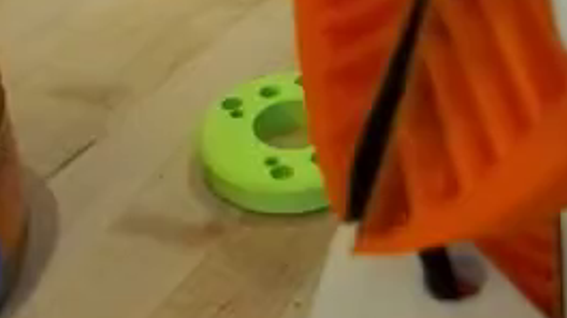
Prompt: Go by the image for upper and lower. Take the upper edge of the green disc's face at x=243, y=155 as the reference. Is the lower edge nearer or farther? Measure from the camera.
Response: Nearer.

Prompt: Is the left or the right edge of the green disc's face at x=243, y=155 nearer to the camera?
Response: The right edge.

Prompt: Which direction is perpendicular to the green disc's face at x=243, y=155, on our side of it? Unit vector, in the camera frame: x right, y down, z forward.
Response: x=-0.09, y=-0.73, z=-0.68

